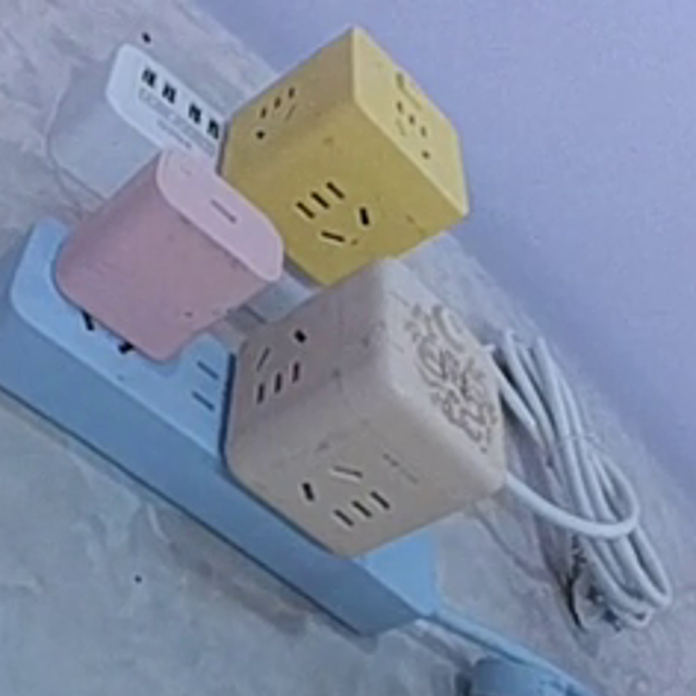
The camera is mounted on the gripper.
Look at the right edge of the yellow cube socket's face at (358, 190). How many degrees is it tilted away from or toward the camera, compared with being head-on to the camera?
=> 0°.
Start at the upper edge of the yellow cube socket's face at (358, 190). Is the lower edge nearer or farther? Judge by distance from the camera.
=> Farther.
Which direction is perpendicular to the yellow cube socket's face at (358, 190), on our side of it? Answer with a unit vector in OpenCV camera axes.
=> (-0.01, 0.66, -0.75)
